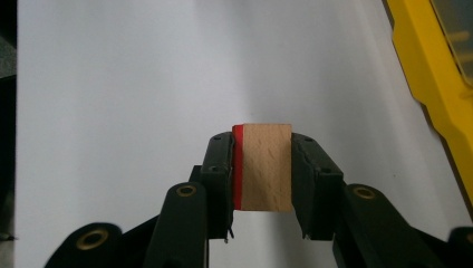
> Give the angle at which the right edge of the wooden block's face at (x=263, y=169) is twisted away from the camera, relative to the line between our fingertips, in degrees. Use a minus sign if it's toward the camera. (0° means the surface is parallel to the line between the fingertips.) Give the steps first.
Normal (right, down, forward): x=-0.03, y=-0.12, z=-0.99
Line between the fingertips: x=1.00, y=0.01, z=0.01
Result: -2
